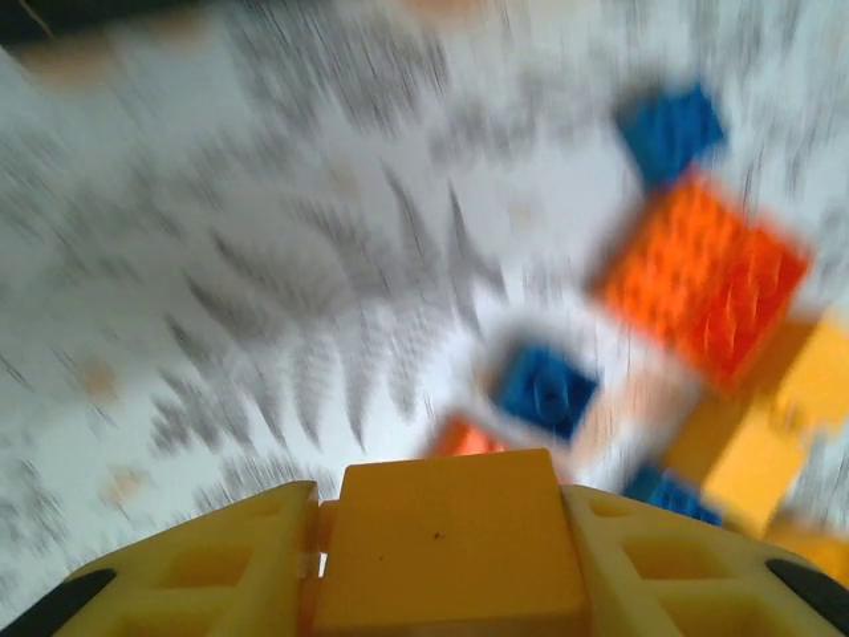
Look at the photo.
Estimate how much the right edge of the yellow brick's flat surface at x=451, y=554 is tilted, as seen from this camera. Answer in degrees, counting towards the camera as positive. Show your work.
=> Normal (right, down, forward): x=-0.11, y=-0.82, z=-0.56
Result: 5
